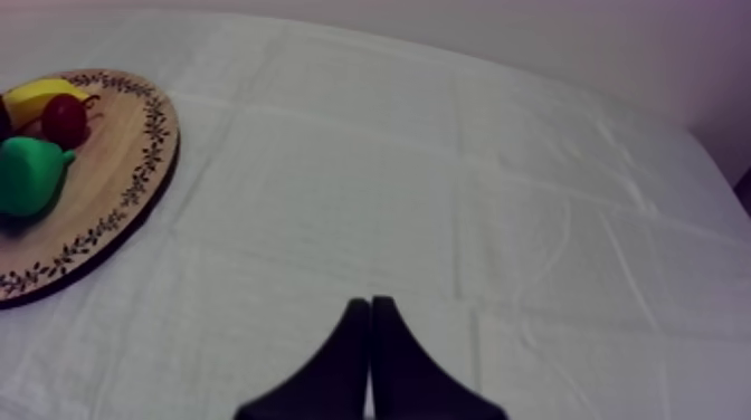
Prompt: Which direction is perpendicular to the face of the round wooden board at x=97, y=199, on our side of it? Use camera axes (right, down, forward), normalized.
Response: (0.19, -0.68, -0.71)

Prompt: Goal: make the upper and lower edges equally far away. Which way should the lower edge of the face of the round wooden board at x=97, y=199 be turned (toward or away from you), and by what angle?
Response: Turn it away from me by 46°.

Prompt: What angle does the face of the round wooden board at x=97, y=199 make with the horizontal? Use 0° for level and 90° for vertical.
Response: 3°.

